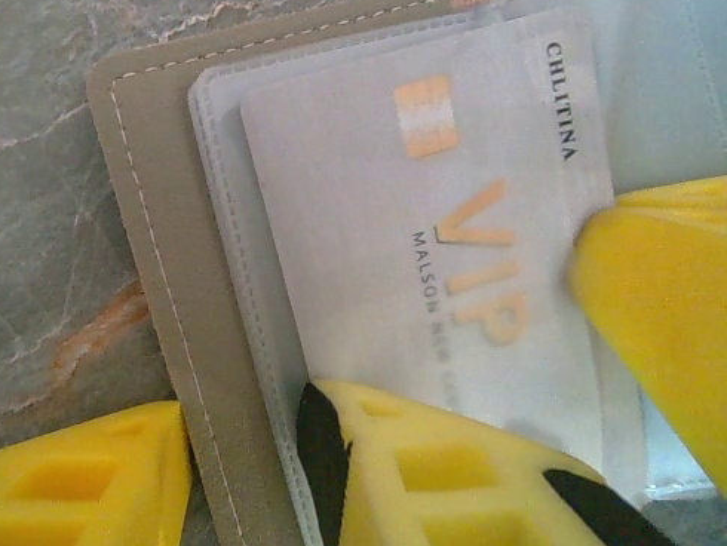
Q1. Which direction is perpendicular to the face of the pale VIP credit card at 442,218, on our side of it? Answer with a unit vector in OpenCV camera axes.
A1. [0.29, 0.26, -0.92]

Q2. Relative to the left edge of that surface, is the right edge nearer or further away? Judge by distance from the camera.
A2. Further away.

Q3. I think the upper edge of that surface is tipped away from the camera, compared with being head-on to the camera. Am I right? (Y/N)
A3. N

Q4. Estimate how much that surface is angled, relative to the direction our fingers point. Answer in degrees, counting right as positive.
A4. 7

